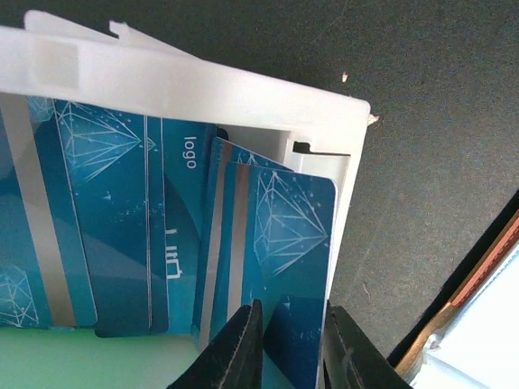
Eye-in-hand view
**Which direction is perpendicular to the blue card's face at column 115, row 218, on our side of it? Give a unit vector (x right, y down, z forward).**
(-0.02, 0.29, -0.96)

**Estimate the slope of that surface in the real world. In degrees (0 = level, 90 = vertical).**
9°.

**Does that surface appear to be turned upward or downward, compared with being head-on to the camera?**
Down.

